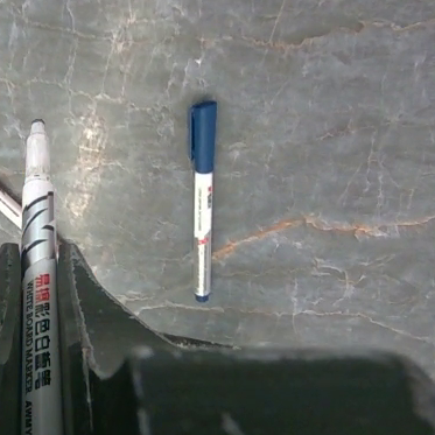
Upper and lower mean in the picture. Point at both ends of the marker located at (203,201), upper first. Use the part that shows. (201,101) and (203,301)
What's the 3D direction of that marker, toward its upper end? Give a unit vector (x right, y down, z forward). [0.01, -0.83, -0.55]
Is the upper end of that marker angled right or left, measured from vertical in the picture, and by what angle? 1° left.
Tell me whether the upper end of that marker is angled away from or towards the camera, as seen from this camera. Towards the camera.
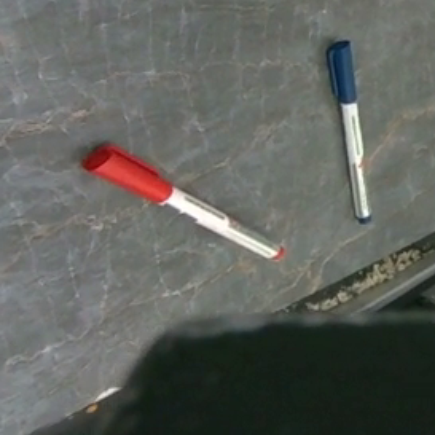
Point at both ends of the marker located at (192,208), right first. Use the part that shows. (281,258) and (91,152)
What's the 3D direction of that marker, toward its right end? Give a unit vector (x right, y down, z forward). [0.53, 0.37, 0.76]
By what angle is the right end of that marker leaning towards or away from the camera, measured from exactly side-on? 49° away from the camera.
